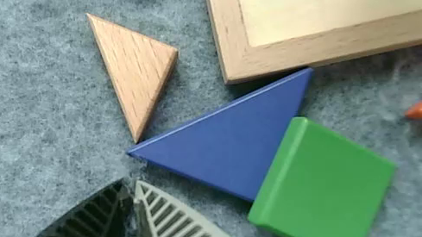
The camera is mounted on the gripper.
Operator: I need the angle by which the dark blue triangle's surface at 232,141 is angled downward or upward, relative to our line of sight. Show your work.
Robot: Normal (right, down, forward): (0.09, -0.11, -0.99)
Result: upward by 3 deg
